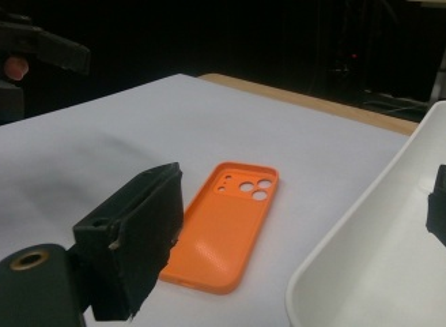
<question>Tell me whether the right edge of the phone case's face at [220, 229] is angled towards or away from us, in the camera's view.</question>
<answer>towards</answer>
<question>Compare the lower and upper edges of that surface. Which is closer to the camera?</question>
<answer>lower</answer>
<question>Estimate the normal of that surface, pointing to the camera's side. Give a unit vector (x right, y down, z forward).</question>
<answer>(-0.11, -0.82, -0.56)</answer>
